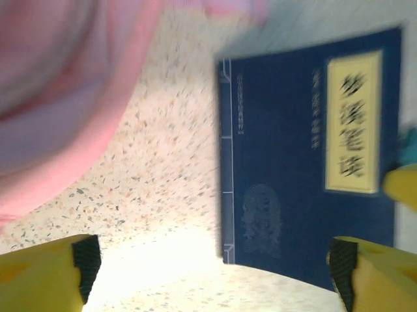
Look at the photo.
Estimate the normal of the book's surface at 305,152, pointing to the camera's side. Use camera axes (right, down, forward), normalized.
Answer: (-0.59, 0.10, -0.80)
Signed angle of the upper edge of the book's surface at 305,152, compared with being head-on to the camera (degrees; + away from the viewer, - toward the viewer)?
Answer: -5
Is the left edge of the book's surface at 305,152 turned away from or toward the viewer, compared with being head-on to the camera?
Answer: Away
